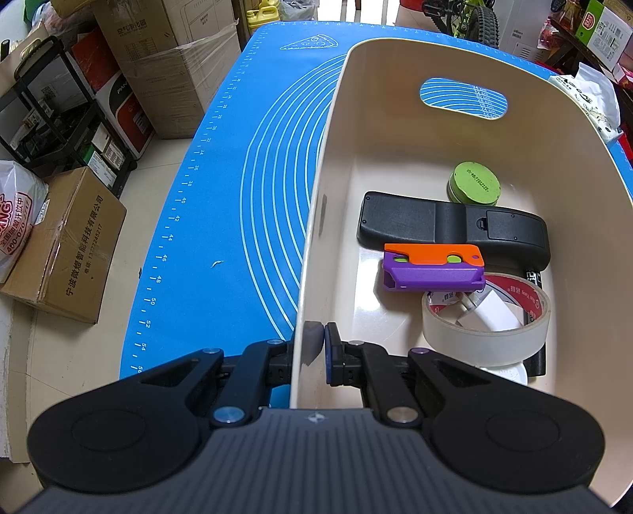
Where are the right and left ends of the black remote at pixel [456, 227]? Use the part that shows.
[552, 244] and [358, 214]

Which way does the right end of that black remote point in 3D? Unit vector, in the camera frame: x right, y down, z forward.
[0.96, 0.14, -0.26]

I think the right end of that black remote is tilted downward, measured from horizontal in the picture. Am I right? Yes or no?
yes

